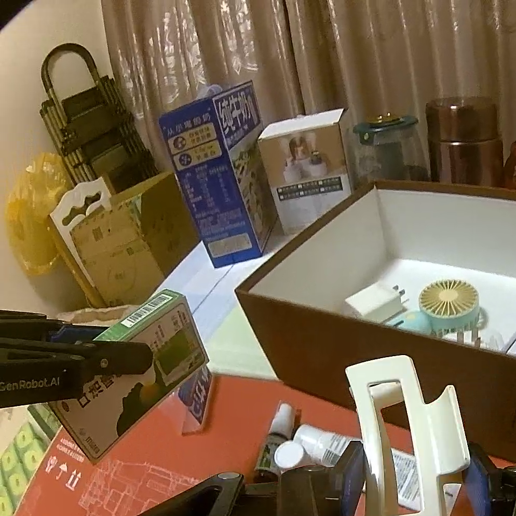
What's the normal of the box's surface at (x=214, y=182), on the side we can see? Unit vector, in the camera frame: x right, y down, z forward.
x=-0.18, y=0.51, z=-0.84
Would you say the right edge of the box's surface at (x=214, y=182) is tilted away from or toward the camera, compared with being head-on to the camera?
Toward the camera
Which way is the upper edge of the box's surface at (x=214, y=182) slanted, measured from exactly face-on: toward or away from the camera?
Toward the camera
